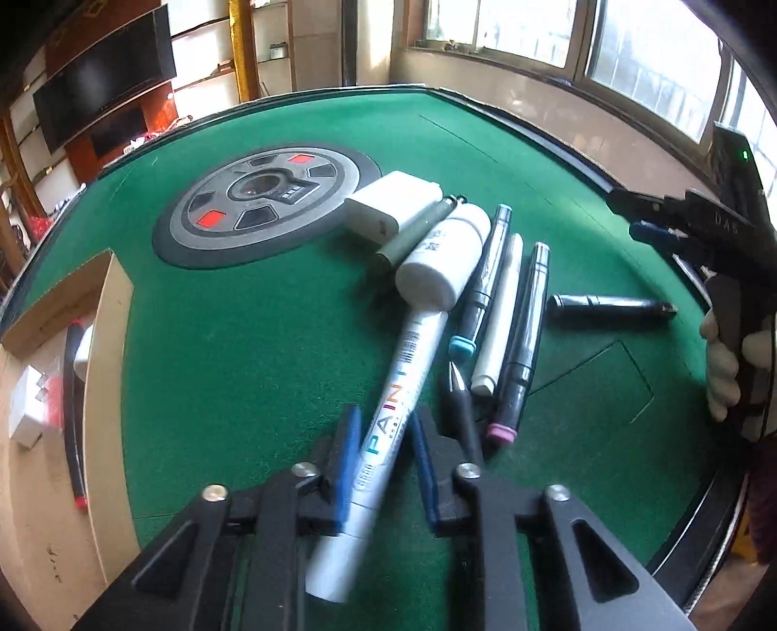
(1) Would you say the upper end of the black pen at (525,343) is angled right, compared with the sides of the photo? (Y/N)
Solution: Y
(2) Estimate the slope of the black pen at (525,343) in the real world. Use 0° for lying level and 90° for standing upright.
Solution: 0 degrees.
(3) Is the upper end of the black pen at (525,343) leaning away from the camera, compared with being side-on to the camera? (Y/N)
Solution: Y
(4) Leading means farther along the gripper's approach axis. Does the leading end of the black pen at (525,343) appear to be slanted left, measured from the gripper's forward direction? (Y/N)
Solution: N
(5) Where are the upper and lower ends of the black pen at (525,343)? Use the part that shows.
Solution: (542,242) and (497,442)
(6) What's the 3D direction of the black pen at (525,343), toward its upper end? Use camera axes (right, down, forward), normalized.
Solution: (0.44, -0.70, 0.56)
